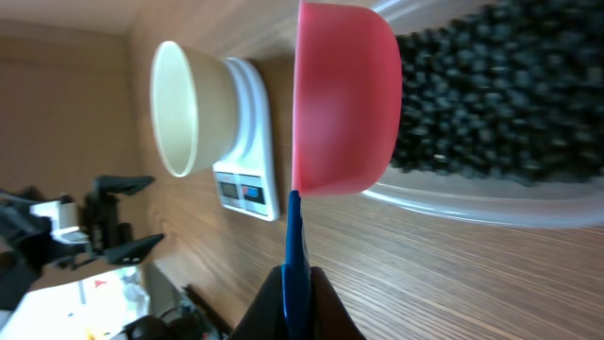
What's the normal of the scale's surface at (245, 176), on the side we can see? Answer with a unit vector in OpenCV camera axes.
[-0.76, 0.22, -0.61]
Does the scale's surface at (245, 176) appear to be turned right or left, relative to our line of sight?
left
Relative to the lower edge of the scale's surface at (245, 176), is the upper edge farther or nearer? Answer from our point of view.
nearer
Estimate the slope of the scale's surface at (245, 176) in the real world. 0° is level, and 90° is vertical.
5 degrees
